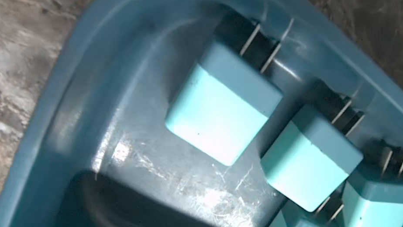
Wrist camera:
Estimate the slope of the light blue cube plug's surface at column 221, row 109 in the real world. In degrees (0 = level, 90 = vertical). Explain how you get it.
Normal (right, down, forward): x=0.00, y=0.32, z=-0.95
Up: x=0.01, y=0.31, z=-0.95
Result: 1°
